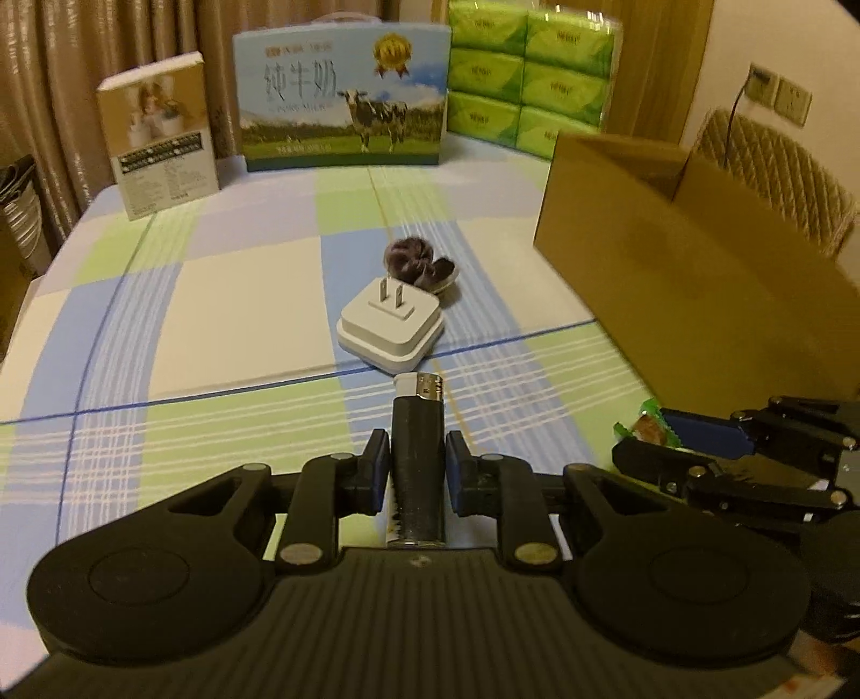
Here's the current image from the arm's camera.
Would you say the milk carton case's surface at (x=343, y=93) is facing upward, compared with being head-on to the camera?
No.
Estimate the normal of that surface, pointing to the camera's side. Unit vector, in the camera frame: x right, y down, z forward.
[0.12, 0.74, -0.66]
